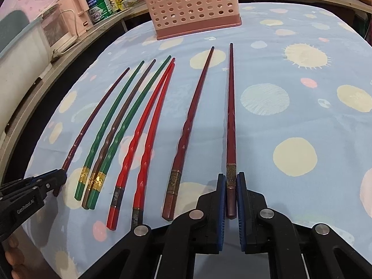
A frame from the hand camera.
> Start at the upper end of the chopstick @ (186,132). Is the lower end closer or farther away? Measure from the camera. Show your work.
Ends: lower (166,220); upper (213,46)
Axis, upper to lower (right, down, forward): [-0.22, 0.83, -0.51]
Result: Closer
